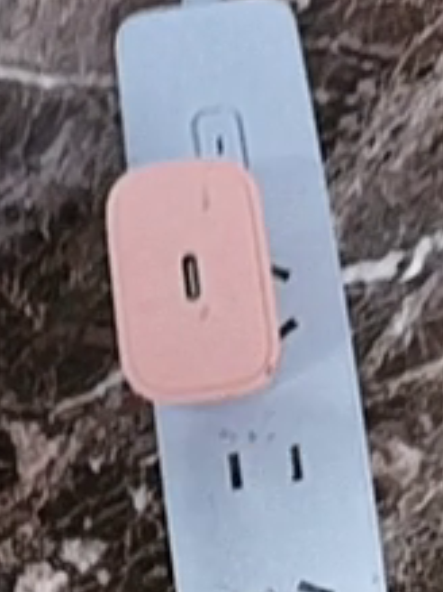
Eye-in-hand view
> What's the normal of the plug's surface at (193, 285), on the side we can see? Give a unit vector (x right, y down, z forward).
[-0.05, -0.16, -0.99]
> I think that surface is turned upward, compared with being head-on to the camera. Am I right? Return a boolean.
true
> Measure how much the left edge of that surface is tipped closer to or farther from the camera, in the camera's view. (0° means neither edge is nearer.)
5° farther
